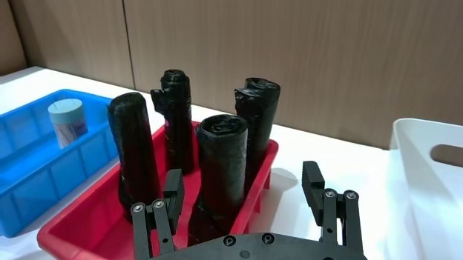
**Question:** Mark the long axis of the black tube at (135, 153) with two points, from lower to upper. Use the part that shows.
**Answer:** (145, 216) and (125, 93)

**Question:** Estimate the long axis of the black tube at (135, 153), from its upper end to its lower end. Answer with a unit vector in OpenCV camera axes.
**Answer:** (0.02, 0.87, 0.49)

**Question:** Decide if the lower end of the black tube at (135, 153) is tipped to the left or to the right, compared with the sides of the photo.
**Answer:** to the right

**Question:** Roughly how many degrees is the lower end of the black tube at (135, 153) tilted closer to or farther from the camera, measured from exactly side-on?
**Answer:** 33 degrees farther from the camera

